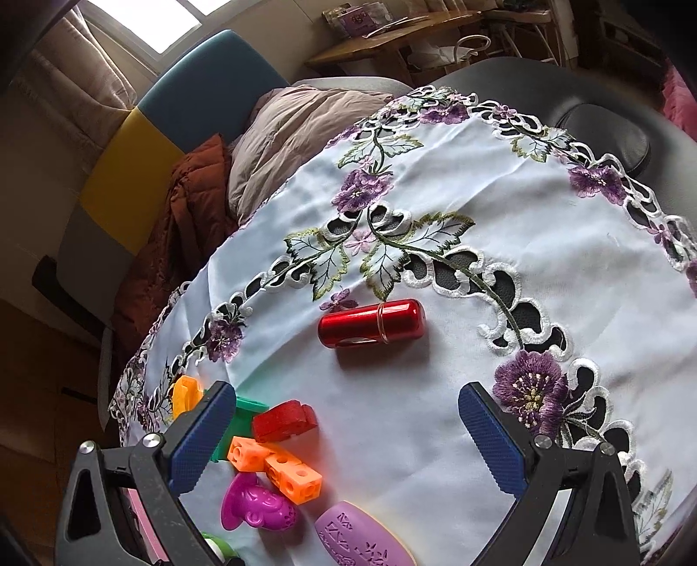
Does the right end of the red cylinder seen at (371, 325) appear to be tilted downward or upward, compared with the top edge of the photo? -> Upward
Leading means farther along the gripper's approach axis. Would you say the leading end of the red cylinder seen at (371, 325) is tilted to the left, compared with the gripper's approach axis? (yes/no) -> Yes
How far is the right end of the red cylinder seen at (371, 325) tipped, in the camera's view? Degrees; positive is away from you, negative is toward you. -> -25
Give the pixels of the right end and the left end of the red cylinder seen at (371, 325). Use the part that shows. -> (425, 316) and (317, 334)
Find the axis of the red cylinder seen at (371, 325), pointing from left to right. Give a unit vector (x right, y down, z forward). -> x=0.86, y=-0.22, z=-0.45
